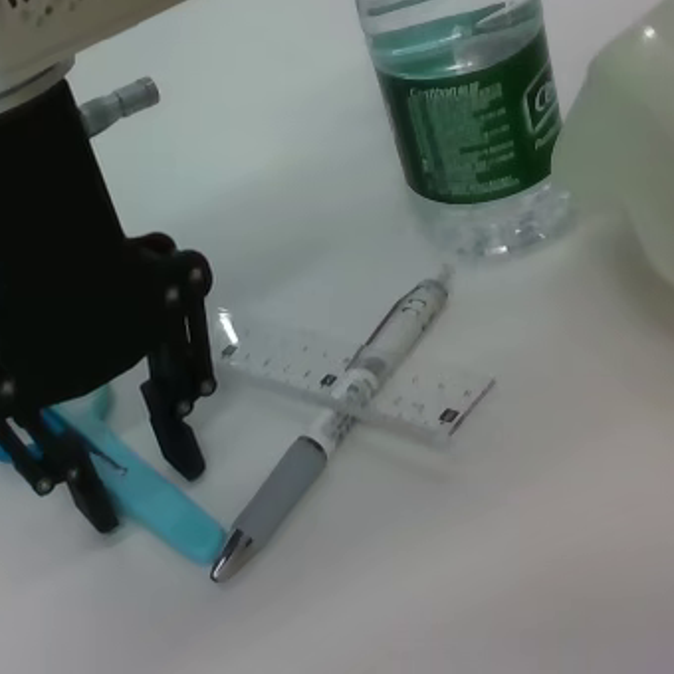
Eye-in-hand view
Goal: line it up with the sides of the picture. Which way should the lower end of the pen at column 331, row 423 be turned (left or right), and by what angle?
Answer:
turn it right by 36 deg
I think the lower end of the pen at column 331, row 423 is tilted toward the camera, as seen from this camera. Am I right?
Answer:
yes
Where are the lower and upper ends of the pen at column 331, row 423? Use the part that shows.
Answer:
column 216, row 582 and column 445, row 268
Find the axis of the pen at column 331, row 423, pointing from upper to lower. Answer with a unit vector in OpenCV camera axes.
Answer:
[-0.50, 0.65, -0.57]
